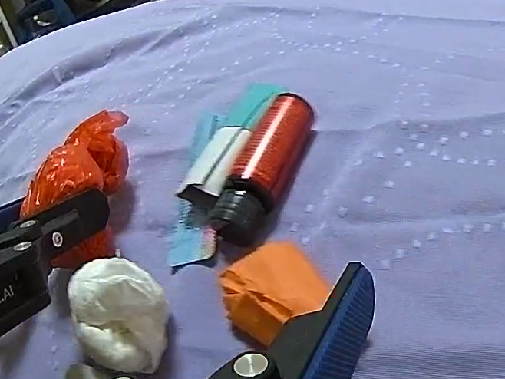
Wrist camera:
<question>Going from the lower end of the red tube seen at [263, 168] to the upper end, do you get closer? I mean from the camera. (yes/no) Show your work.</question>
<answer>Ends: upper [298, 96]; lower [230, 242]
Axis, lower to upper (right, down, forward): [0.38, -0.80, 0.47]
Result: no</answer>
